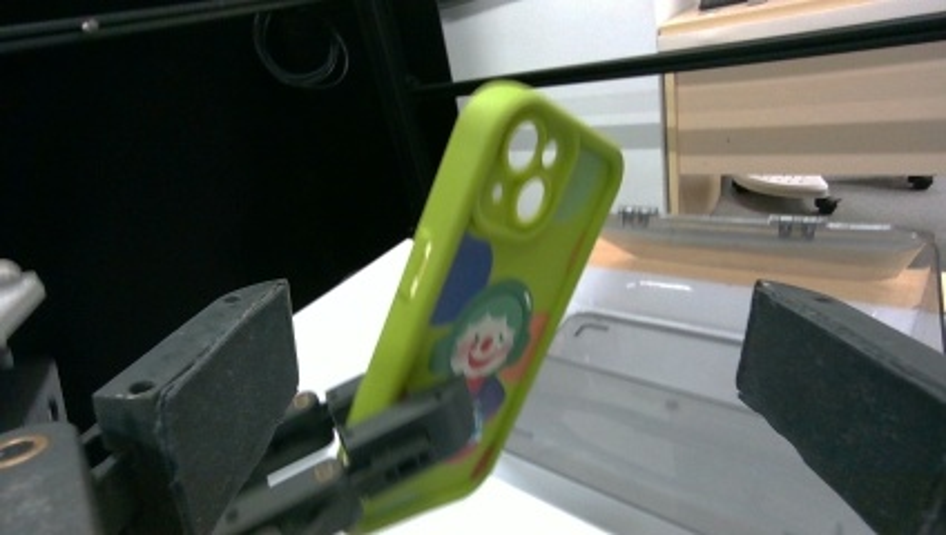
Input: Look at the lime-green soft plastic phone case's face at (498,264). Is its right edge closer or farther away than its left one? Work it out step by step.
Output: Normal (right, down, forward): x=0.65, y=0.42, z=-0.64
Result: Farther away
